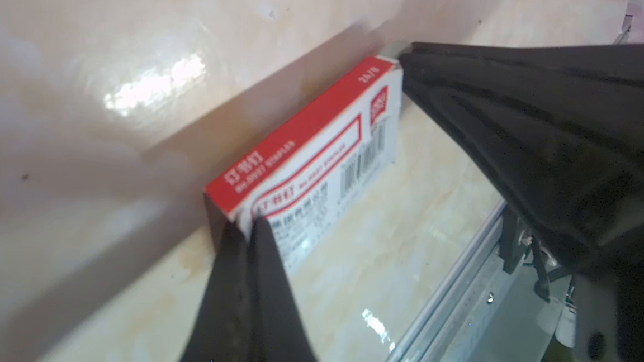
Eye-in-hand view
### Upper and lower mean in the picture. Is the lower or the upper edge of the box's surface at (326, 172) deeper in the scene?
Lower

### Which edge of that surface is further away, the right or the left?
Right

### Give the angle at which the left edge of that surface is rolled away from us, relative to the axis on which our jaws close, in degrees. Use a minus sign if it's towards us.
-39

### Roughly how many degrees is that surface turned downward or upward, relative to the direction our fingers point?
Up by 11 degrees

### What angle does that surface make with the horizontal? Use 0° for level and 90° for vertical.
2 degrees

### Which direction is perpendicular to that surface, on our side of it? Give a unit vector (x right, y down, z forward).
x=0.76, y=0.44, z=-0.48

